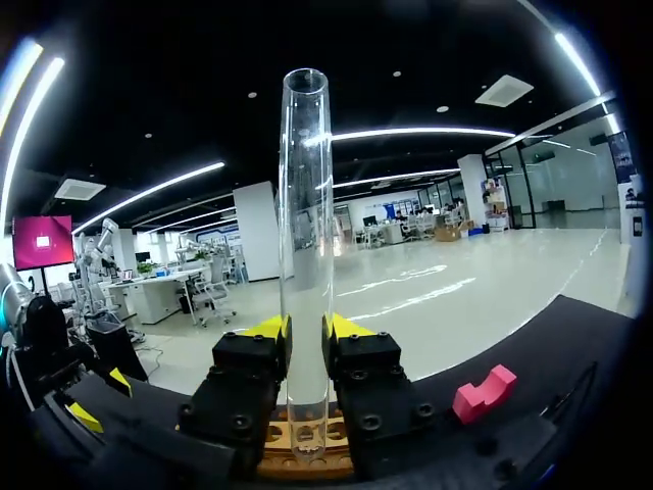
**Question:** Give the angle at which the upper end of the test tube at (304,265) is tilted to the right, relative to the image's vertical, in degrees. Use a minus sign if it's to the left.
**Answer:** 0

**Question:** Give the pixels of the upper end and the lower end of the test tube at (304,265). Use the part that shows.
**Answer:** (305,68) and (308,458)

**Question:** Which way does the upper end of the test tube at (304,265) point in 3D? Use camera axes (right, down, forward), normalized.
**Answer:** x=-0.01, y=-1.00, z=0.01

